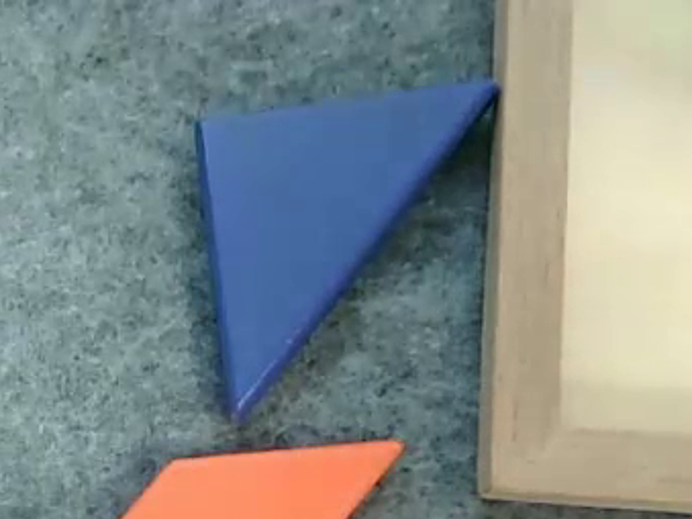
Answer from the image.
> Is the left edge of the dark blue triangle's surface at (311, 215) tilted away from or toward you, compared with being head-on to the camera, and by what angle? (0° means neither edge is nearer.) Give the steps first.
Normal (right, down, forward): (0.06, -0.37, -0.93)
Result: 1 degree toward.
